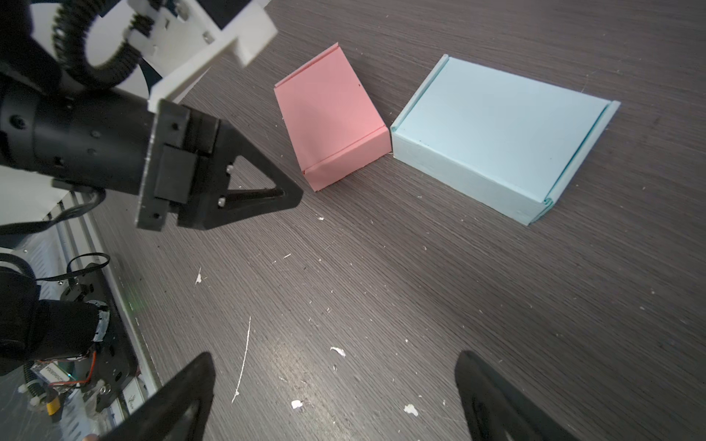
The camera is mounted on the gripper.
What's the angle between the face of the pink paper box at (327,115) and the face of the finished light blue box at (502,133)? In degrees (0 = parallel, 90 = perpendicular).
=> 0 degrees
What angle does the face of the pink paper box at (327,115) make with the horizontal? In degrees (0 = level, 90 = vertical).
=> 1 degree
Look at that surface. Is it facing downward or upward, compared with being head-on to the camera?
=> up
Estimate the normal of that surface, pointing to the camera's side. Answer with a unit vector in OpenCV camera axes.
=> [-0.26, -0.35, -0.90]
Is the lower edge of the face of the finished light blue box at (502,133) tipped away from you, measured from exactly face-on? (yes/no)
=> no
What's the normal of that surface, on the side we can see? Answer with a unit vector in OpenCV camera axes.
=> [-0.25, -0.35, -0.90]
